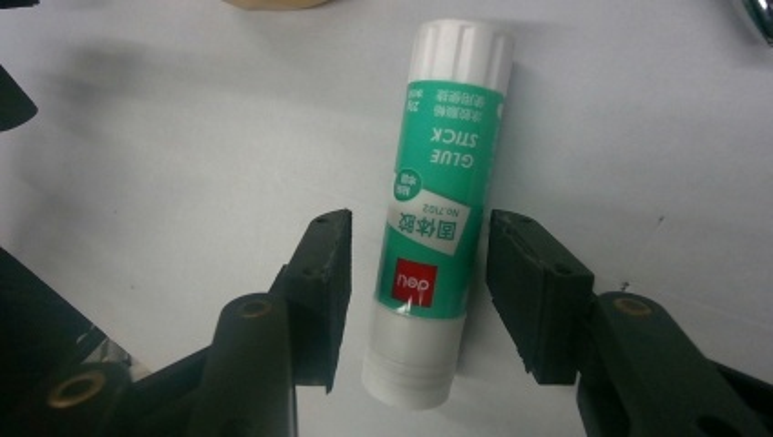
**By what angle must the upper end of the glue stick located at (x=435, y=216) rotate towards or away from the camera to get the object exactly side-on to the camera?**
Turn it 9° away from the camera.

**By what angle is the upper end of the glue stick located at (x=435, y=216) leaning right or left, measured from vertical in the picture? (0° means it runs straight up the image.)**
9° right.

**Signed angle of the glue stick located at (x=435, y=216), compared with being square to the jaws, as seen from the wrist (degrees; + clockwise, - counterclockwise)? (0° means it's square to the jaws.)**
7

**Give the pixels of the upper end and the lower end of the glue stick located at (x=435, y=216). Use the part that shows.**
(x=464, y=20) and (x=405, y=408)

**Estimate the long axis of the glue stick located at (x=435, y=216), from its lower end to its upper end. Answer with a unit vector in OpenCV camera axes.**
[0.13, -0.98, -0.15]

